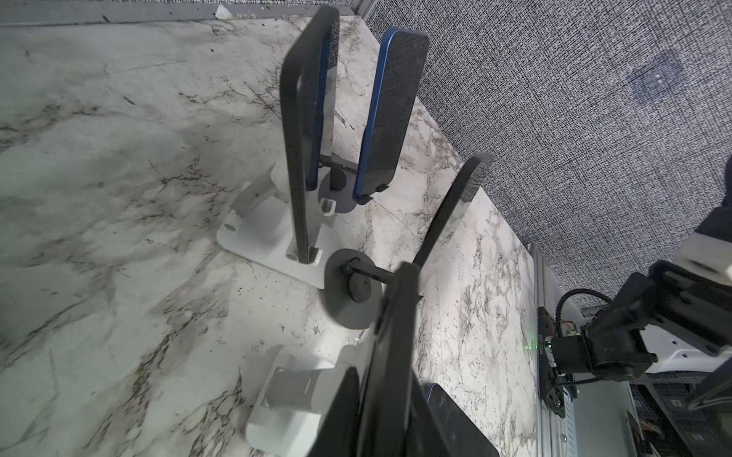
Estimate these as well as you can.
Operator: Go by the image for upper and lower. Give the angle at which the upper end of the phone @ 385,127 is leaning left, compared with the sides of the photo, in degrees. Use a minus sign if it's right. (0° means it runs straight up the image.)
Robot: -15
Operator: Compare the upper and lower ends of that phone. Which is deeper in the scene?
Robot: Lower.
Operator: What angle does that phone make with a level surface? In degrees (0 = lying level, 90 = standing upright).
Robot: 58°.
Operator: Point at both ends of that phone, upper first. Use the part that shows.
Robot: 411,29 and 365,205
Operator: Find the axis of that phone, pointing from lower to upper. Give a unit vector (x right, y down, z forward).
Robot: x=0.23, y=-0.79, z=-0.57
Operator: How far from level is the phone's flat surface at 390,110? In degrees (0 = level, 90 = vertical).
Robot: 58°.
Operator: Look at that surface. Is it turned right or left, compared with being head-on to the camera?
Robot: Right.
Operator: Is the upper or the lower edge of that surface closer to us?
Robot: Upper.
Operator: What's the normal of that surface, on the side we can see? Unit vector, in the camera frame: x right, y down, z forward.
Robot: x=0.77, y=0.51, z=-0.39
